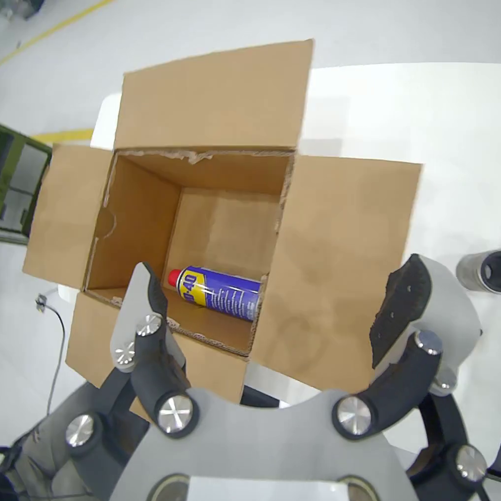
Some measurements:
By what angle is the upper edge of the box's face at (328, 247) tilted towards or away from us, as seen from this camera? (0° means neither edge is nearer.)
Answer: 5° away from us
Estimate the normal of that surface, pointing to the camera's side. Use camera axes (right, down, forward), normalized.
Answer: (-0.44, -0.07, -0.89)
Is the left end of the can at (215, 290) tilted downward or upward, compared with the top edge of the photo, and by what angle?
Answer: 18° upward
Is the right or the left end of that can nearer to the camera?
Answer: The right end
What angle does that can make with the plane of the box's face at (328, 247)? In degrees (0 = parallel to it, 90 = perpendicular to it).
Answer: 1°
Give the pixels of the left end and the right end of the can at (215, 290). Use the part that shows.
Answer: (168, 275) and (258, 304)
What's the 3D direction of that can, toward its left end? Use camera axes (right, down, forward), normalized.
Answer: (-0.86, -0.20, 0.47)
